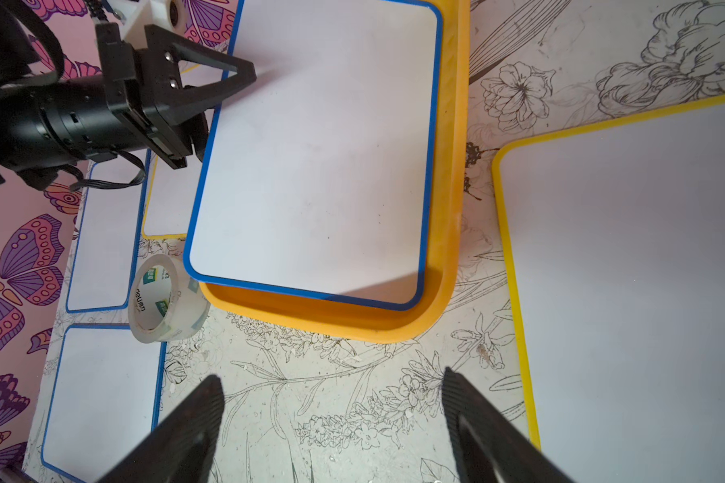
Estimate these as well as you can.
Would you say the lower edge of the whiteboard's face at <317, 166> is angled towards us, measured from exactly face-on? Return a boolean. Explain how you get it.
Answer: Normal (right, down, forward): [-0.10, -0.18, -0.98]
Result: True
